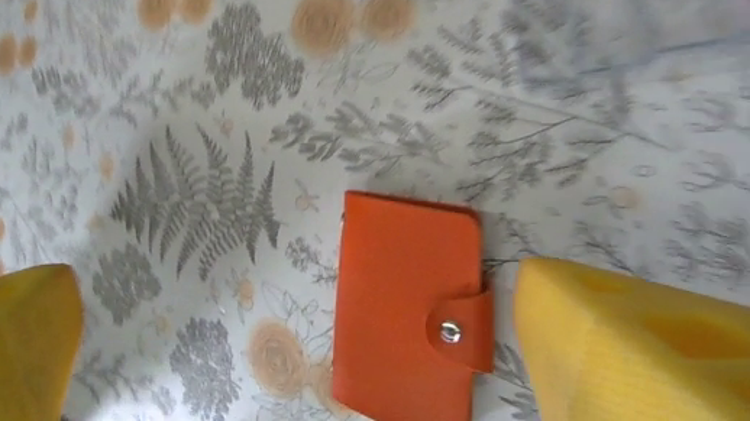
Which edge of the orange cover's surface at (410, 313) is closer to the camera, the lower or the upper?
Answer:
The upper edge.
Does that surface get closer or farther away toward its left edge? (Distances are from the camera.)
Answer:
Farther away.
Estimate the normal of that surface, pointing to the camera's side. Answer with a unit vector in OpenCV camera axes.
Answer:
x=-0.49, y=0.08, z=-0.87
